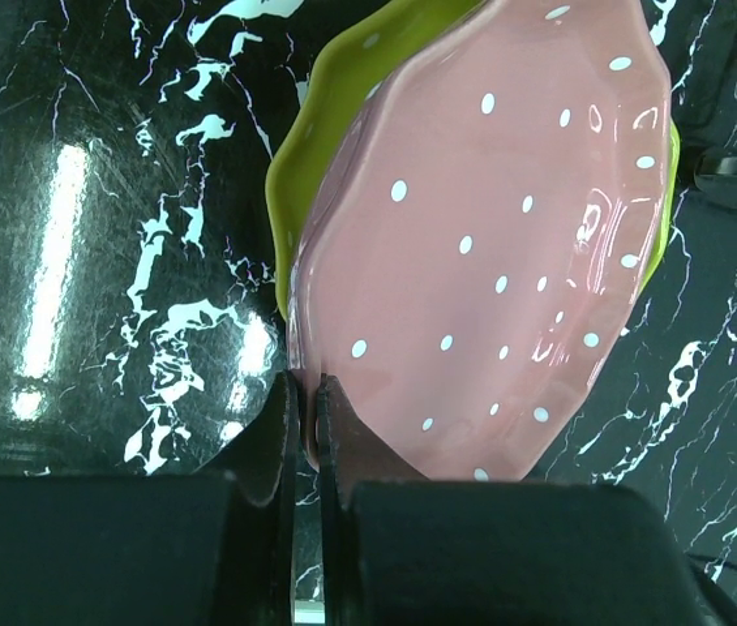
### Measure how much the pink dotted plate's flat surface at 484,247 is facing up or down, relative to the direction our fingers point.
26 degrees up

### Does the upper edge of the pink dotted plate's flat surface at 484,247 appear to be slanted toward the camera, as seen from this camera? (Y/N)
Y

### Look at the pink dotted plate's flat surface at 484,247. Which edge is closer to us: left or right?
The left edge

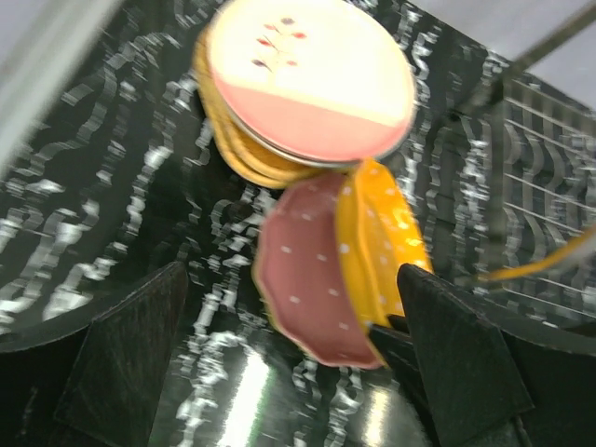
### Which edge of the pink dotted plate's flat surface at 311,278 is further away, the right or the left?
The right edge

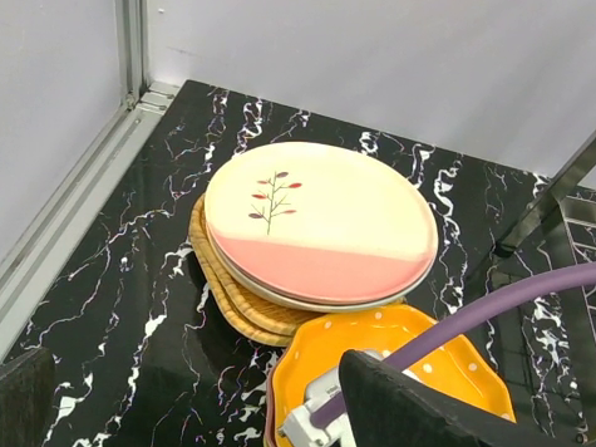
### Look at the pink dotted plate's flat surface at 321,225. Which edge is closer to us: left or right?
The left edge

